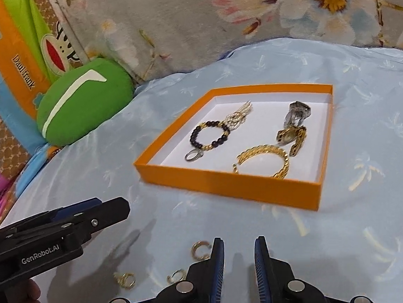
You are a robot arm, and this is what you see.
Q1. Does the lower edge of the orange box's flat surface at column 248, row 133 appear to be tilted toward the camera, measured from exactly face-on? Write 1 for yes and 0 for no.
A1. 1

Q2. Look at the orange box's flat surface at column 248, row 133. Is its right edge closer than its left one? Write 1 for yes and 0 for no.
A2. 1

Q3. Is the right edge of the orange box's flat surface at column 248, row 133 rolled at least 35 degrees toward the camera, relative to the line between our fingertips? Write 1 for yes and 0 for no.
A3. 0

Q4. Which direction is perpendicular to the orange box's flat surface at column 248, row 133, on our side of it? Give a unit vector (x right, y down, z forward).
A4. (-0.34, -0.77, -0.54)

